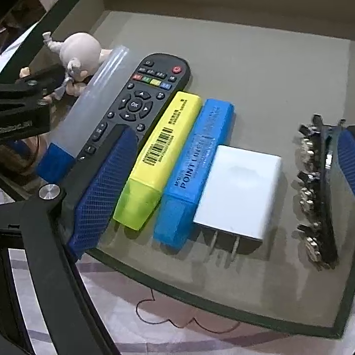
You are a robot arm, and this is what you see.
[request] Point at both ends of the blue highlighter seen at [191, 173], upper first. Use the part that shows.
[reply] [219, 98] and [164, 246]
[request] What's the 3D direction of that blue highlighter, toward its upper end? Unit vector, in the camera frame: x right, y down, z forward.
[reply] (0.35, -0.90, 0.25)
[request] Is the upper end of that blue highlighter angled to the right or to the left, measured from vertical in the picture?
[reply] Right
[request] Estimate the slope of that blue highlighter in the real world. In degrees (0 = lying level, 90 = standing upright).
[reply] 3°
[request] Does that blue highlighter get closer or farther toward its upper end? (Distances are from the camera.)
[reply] Farther
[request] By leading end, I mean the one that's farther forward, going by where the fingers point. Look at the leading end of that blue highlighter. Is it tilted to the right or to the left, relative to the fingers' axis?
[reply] Right
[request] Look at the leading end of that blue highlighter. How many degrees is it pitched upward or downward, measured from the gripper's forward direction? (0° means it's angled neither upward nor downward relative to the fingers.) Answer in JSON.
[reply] {"direction": "up", "degrees": 33}
